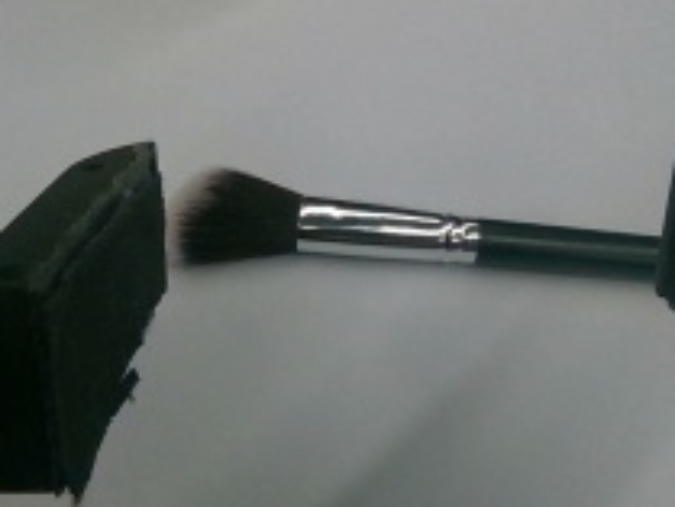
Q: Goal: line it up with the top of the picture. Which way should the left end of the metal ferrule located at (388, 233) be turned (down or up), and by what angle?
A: Turn it down by 5°
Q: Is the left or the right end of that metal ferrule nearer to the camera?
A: The left end
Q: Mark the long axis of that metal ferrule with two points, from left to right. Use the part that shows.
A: (299, 225) and (478, 242)
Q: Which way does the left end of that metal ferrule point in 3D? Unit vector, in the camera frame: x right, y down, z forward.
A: [-0.99, -0.09, -0.08]
